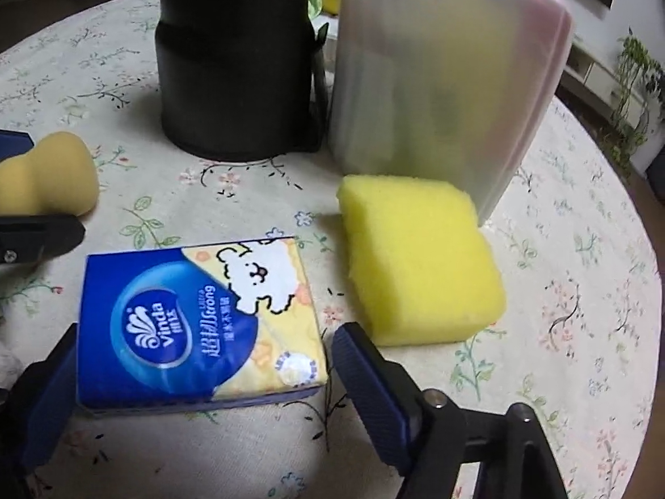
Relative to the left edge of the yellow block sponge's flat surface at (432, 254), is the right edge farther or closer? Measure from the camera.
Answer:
Farther.
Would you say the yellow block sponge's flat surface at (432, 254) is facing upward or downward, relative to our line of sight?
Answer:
Up.
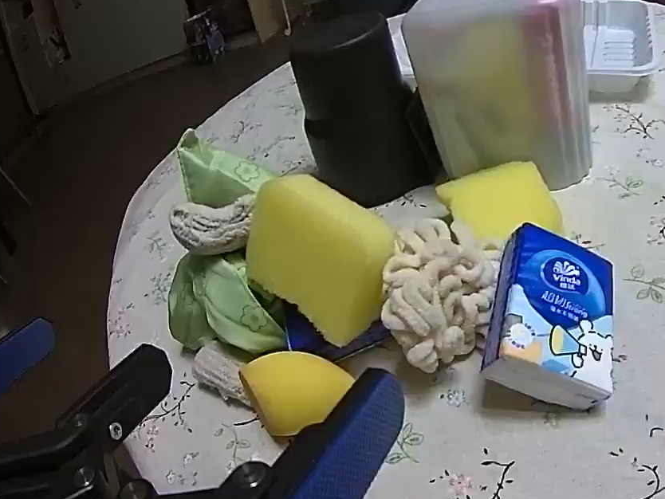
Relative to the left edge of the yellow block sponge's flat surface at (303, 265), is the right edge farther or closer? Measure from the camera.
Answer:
Closer.
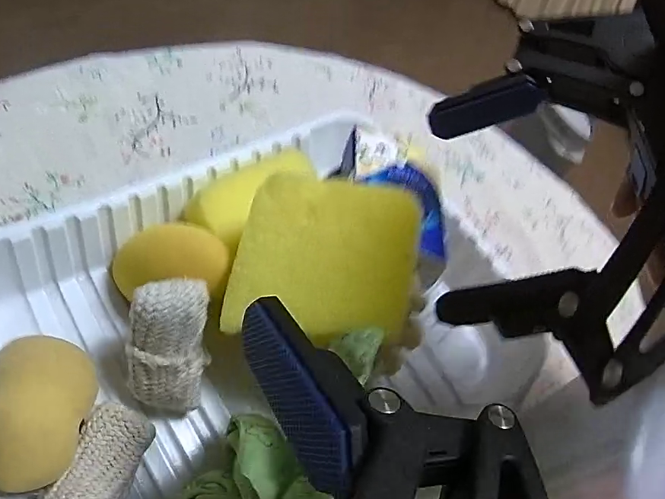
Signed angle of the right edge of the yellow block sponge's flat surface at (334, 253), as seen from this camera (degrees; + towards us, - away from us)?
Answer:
-6
